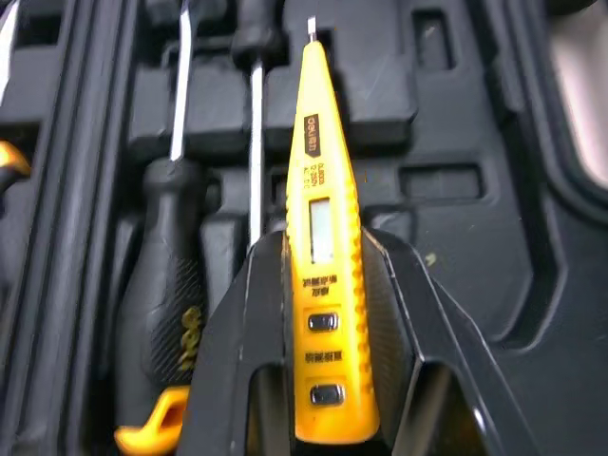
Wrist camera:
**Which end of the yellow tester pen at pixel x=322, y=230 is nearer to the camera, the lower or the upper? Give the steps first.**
Ends: upper x=312, y=17; lower x=333, y=444
Axis, lower to upper (right, down, forward): (-0.03, -0.92, 0.40)
Result: Lower

